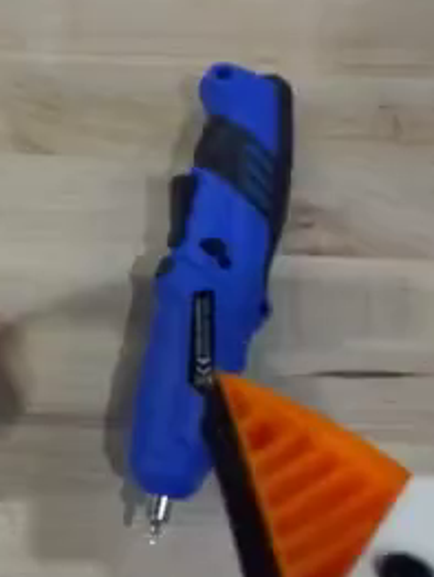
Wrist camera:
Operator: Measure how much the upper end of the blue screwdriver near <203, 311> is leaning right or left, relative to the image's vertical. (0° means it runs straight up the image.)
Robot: 15° right
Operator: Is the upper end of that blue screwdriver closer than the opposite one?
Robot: nope
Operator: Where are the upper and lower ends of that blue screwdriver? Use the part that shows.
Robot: <269, 70> and <142, 536>
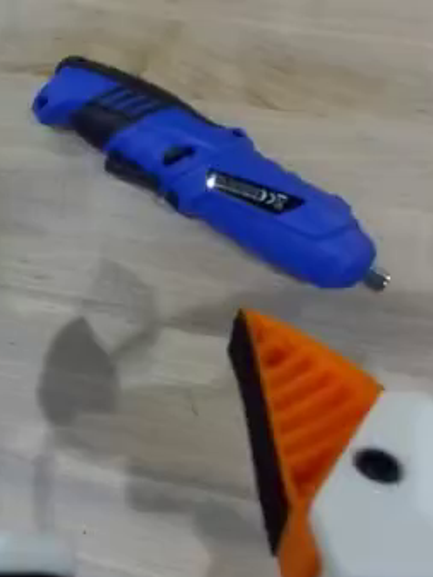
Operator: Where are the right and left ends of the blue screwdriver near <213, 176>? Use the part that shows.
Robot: <382, 290> and <52, 68>
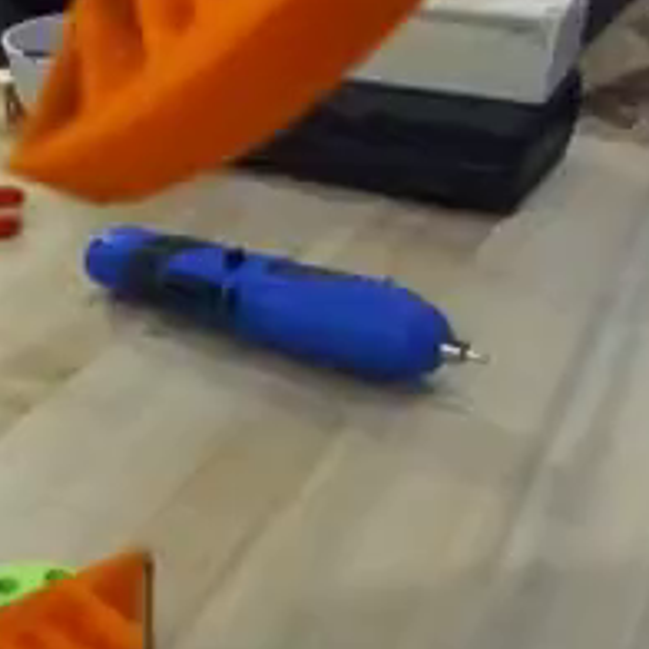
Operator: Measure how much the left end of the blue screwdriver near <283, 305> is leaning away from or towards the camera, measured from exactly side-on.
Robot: 29° away
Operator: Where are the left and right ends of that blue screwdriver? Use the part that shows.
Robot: <87, 250> and <483, 362>
